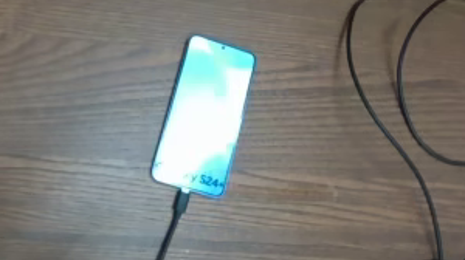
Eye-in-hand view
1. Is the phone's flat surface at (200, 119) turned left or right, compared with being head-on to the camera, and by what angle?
16° right.
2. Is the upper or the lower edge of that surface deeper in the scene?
The upper edge.
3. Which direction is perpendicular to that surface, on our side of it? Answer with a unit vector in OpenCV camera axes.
x=0.32, y=-0.16, z=-0.93
